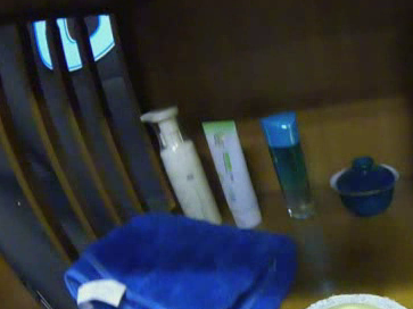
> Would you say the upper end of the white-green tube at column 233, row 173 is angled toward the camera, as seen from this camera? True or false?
True.
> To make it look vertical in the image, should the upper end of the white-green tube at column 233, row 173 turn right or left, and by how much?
Turn it 18 degrees right.
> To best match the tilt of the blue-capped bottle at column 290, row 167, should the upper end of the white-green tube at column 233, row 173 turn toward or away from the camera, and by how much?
Turn it 8 degrees toward the camera.
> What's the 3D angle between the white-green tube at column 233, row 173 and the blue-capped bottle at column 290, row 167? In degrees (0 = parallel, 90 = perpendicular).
8 degrees.
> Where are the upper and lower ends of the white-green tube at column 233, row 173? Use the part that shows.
column 216, row 118 and column 251, row 228
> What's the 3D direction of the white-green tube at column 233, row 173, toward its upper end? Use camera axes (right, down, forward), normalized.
x=-0.28, y=-0.94, z=-0.20
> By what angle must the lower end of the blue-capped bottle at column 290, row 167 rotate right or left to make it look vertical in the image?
Turn it 14 degrees left.
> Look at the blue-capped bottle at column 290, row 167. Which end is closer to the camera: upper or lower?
Upper.
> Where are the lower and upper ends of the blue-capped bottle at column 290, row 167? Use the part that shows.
column 304, row 219 and column 277, row 114
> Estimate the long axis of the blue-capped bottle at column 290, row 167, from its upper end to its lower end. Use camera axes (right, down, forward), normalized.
x=0.30, y=0.89, z=0.34
